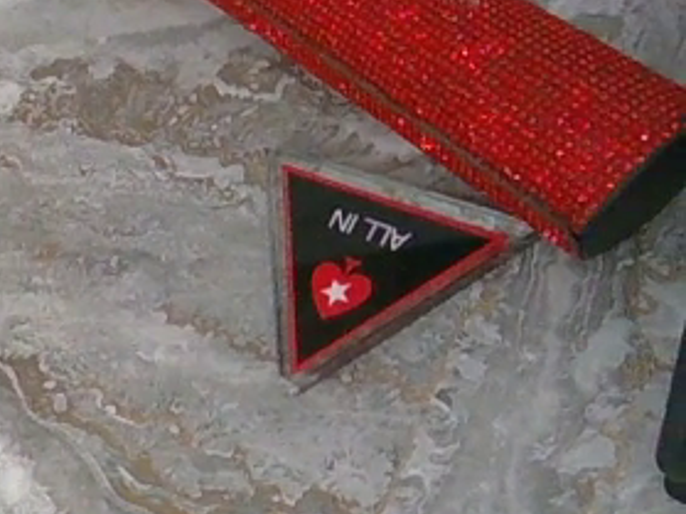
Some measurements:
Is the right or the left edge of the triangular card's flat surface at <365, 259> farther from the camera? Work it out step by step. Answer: Normal (right, down, forward): x=-0.27, y=-0.27, z=-0.92
Result: The left edge.
